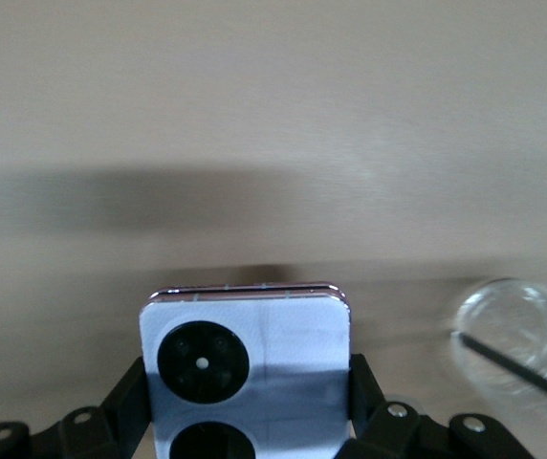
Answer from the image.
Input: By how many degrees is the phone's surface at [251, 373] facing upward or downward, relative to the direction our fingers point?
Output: 4° down
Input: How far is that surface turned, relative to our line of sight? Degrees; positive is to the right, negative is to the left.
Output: 0
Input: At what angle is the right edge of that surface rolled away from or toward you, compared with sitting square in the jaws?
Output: 2° away
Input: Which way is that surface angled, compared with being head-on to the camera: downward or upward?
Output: Down
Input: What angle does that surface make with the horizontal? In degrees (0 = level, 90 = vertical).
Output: 5°
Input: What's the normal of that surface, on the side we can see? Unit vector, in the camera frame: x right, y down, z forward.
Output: (0.05, 0.19, -0.98)
